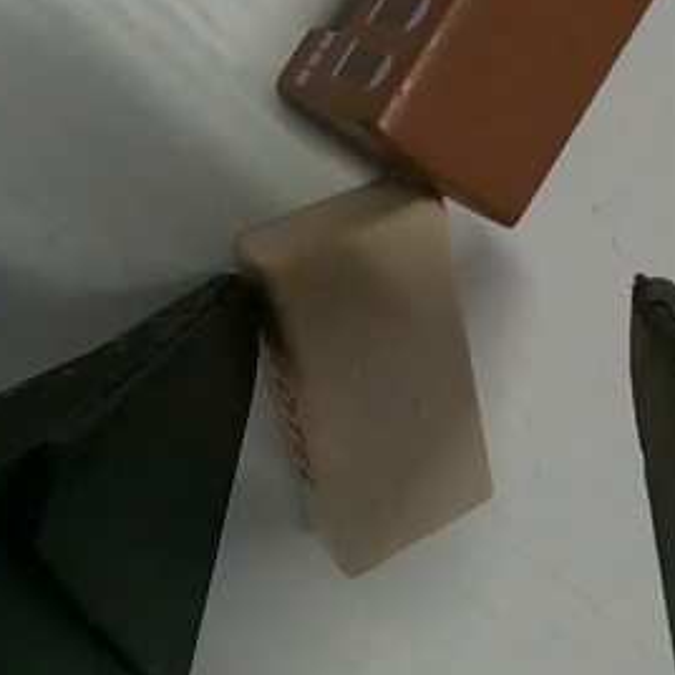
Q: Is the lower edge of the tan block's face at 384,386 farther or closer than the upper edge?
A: Farther.
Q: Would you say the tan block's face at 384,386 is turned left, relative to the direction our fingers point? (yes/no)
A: No.
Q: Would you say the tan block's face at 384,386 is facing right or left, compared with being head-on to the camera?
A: Right.
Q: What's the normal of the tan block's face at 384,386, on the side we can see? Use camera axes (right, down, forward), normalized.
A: x=0.43, y=0.38, z=-0.82
